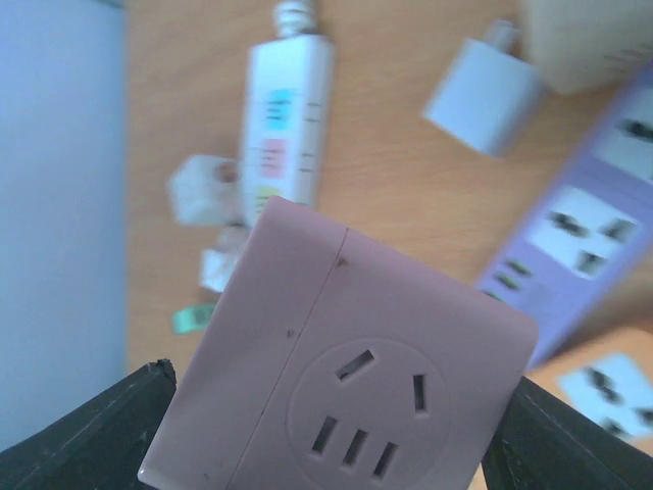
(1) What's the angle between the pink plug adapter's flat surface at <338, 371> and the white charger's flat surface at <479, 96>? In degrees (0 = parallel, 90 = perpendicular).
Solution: 47°.
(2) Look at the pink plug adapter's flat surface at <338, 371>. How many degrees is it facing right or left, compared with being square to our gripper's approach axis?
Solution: 4° right.
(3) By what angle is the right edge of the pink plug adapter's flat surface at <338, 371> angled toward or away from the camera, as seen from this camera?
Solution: 5° away.
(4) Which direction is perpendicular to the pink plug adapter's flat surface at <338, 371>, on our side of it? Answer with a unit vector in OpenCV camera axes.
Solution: [0.05, -0.02, -1.00]
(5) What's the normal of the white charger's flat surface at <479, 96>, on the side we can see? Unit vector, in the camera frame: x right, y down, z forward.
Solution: [-0.69, 0.03, -0.72]
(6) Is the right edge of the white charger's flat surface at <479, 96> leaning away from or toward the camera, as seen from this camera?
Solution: Toward.
